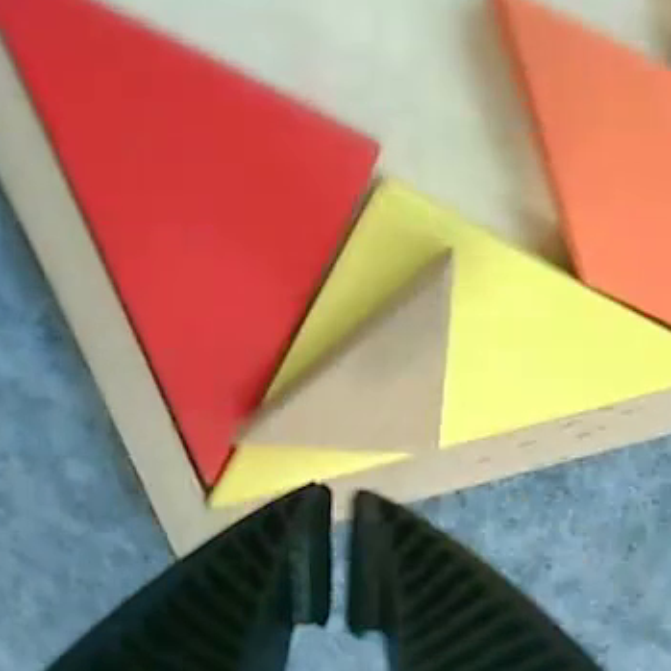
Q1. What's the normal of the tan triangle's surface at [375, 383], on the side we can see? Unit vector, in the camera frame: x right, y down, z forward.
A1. [-0.04, 0.35, -0.93]

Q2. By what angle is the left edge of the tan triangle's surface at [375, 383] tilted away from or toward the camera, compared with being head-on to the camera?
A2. 0°.

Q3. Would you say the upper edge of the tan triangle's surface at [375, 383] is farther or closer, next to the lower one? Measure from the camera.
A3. Closer.

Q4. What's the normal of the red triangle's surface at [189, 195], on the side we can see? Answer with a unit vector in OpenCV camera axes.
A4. [-0.08, 0.33, -0.94]

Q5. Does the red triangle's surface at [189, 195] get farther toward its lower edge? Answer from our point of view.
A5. Yes.

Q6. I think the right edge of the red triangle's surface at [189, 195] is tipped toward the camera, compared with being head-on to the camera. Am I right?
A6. Yes.

